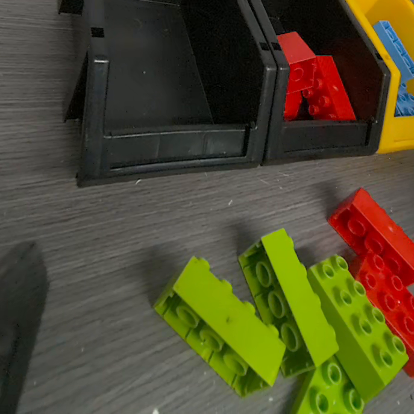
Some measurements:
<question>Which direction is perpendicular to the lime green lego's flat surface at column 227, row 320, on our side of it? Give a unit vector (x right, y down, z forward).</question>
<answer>x=0.39, y=-0.38, z=-0.84</answer>
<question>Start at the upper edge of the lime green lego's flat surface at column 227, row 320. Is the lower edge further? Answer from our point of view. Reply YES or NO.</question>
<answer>NO</answer>
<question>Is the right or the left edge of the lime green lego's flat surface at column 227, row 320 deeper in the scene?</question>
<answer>right</answer>
